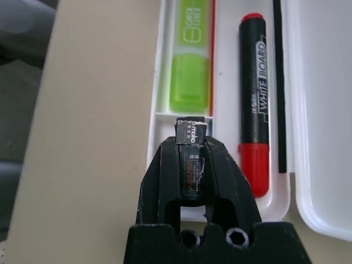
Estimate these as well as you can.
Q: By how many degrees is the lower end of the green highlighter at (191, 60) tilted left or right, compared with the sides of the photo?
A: 3 degrees left
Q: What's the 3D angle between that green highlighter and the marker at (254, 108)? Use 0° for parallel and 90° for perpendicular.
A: 1 degree
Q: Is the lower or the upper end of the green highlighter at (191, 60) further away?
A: The upper end
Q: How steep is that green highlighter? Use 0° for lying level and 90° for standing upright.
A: 2 degrees
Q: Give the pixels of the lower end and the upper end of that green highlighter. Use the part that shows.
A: (187, 112) and (194, 0)
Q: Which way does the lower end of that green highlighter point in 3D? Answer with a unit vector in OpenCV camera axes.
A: x=-0.07, y=0.98, z=-0.18
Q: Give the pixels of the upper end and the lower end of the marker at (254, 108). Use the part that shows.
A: (253, 13) and (254, 197)
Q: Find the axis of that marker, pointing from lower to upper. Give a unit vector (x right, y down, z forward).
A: x=0.06, y=-0.98, z=0.17
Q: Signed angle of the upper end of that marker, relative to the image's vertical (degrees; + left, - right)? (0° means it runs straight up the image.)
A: 0
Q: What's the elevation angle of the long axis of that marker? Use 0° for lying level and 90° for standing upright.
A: 2 degrees
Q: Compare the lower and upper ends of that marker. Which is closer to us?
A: The lower end
